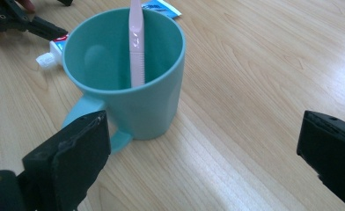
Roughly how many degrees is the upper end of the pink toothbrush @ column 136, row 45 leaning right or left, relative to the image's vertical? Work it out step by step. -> Ends: upper column 135, row 0; lower column 138, row 86
Result: 2° left
